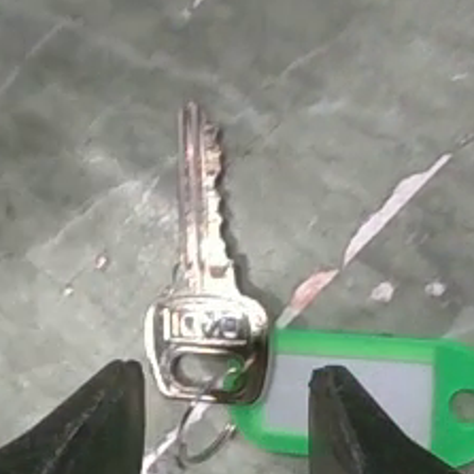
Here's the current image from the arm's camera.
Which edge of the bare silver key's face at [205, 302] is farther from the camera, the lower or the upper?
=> The lower edge
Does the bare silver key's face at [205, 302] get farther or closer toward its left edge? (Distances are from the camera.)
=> Farther
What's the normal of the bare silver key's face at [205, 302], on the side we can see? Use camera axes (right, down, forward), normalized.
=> (-0.31, 0.10, -0.95)
